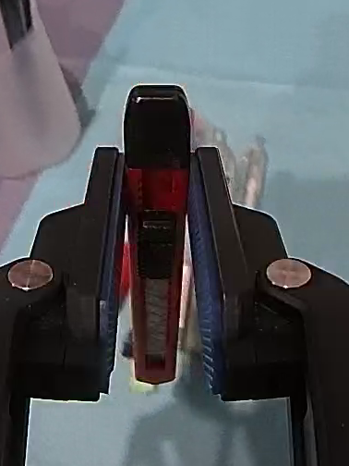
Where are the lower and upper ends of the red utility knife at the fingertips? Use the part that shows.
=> (158, 383) and (154, 85)
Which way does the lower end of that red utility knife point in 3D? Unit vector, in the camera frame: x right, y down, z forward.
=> [0.00, 0.80, 0.60]
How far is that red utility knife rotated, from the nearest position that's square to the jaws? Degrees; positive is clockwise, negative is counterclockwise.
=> -1
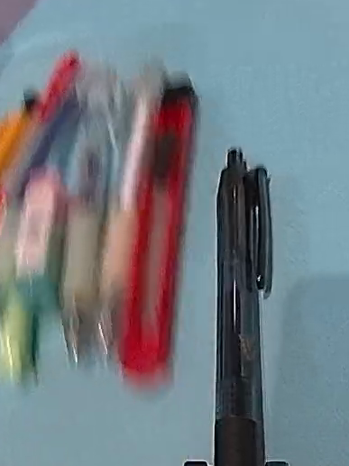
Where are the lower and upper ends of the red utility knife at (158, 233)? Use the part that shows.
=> (142, 383) and (179, 84)
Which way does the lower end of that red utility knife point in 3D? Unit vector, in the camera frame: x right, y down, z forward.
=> [-0.08, 0.82, -0.57]
